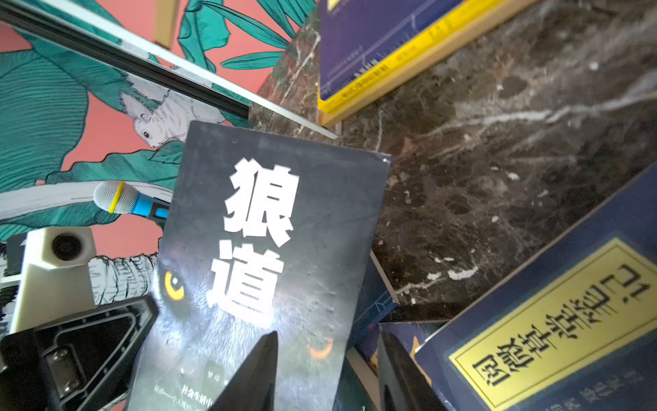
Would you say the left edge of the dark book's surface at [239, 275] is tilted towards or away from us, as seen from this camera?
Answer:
away from us
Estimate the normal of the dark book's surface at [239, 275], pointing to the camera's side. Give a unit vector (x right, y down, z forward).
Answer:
(-0.27, -0.07, -0.96)
